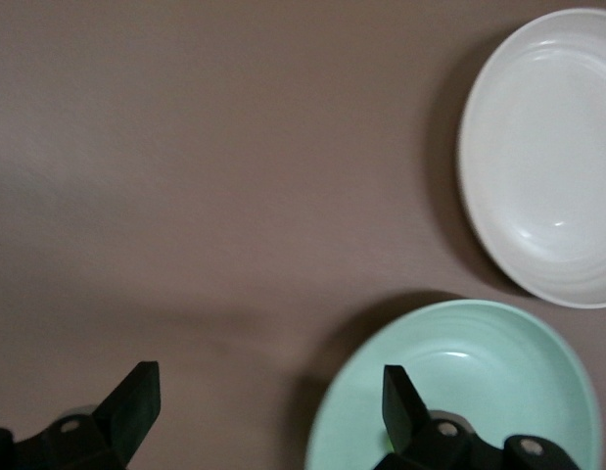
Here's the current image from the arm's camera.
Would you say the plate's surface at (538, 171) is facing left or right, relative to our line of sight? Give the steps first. Normal (right, down, forward): (0.23, -0.01, -0.97)
Result: Right
